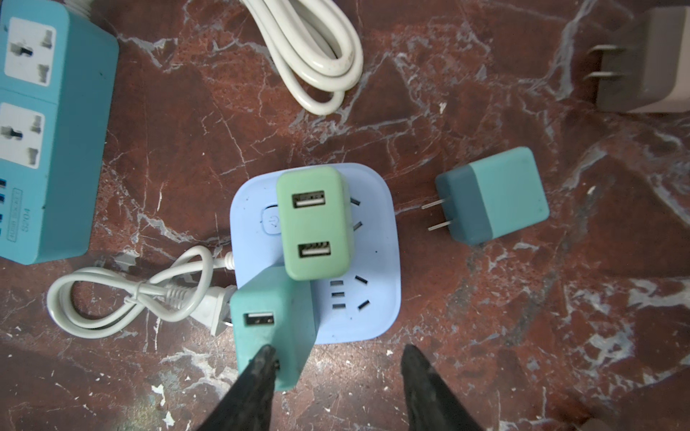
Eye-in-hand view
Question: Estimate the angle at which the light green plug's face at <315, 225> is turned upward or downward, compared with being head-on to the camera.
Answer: 6 deg downward

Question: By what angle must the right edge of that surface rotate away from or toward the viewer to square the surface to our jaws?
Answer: Turn it 6 deg away from the viewer

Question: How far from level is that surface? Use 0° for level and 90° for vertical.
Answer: 1 deg

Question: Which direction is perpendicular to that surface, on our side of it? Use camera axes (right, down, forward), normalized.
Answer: [-0.06, 0.07, -1.00]

